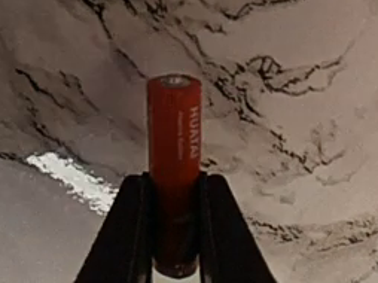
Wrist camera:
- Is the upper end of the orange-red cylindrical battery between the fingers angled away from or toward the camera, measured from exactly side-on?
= toward
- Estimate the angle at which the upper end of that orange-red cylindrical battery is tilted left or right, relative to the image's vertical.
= left by 1 degree
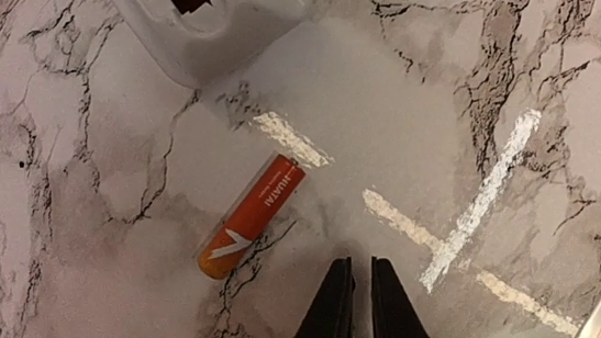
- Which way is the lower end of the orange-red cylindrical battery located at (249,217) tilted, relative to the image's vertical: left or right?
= left
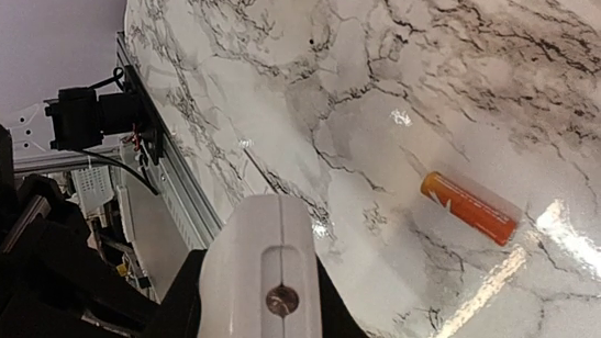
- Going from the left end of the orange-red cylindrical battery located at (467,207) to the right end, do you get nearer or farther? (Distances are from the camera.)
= nearer
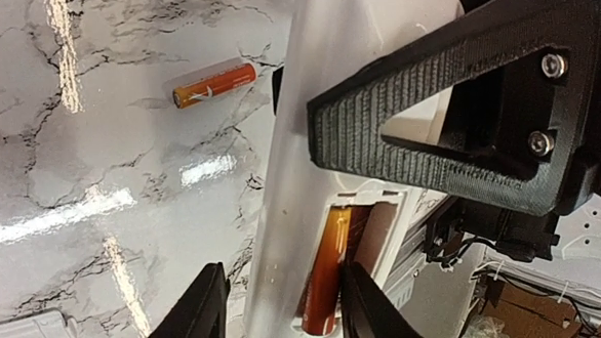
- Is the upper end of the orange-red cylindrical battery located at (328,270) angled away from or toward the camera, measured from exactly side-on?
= toward
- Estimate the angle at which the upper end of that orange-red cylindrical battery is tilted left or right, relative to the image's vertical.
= right by 12 degrees
